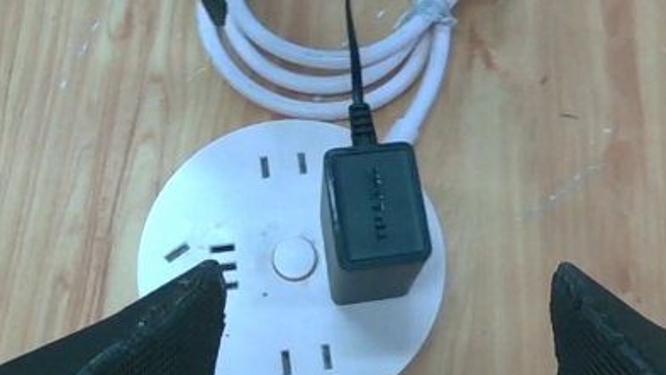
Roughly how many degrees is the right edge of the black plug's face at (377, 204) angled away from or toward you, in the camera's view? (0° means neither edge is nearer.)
Away by 4 degrees.

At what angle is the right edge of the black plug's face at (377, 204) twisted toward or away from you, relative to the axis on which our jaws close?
Away by 7 degrees.

